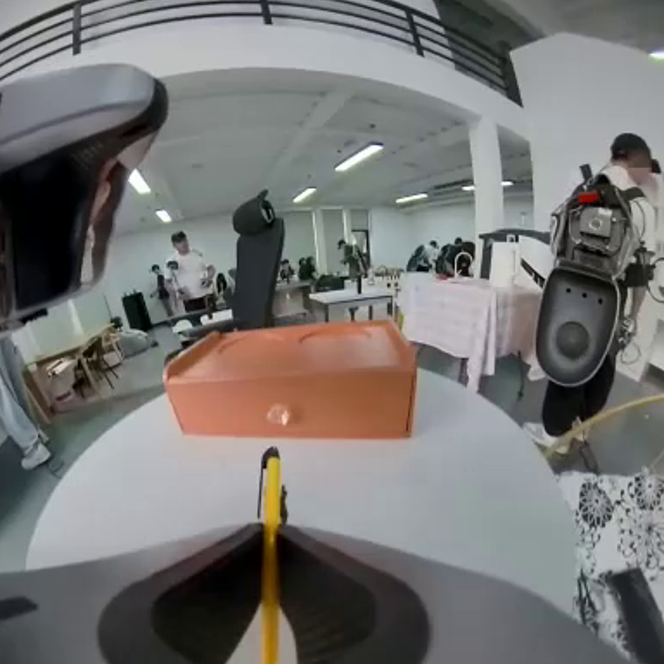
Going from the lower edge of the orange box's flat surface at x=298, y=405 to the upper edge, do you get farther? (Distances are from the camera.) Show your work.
Normal (right, down, forward): (-0.05, 0.26, -0.96)
Result: no
